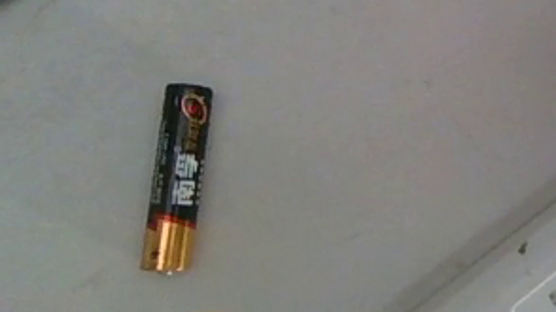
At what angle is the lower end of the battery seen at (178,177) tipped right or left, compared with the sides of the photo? 7° left.
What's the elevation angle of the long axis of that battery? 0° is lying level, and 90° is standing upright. 1°.
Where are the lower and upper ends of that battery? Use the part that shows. (167,273) and (189,85)
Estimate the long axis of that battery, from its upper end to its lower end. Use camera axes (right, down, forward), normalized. [-0.07, 1.00, -0.02]
